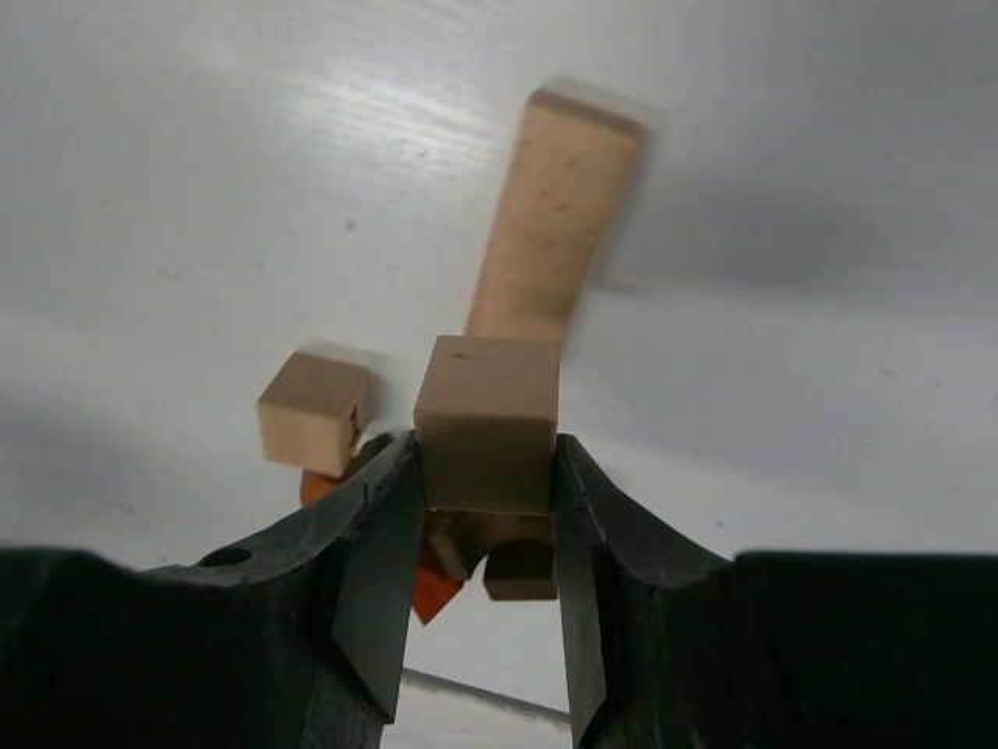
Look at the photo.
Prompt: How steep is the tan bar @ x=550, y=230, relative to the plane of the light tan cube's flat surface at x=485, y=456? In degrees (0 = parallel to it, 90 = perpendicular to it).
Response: 1°

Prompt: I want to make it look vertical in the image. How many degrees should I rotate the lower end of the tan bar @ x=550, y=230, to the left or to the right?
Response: turn it 18° to the right

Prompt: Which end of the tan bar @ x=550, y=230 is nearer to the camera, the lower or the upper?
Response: the upper end

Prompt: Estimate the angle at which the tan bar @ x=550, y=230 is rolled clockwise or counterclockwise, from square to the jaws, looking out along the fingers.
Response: 16° clockwise

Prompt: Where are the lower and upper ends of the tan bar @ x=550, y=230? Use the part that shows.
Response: x=511, y=349 and x=593, y=99

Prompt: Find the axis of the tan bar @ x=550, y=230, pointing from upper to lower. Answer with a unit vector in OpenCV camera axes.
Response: (-0.24, 0.75, 0.61)

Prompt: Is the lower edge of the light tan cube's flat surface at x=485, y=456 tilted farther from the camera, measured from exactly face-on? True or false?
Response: true

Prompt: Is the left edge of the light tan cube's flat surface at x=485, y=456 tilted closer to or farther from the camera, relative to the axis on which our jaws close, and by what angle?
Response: 6° farther from the camera

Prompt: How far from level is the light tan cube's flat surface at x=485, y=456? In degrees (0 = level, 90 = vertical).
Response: 3°

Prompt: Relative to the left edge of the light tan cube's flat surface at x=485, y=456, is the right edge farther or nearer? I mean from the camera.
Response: nearer

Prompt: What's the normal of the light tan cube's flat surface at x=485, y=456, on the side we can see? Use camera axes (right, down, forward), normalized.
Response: (-0.13, 0.59, -0.80)

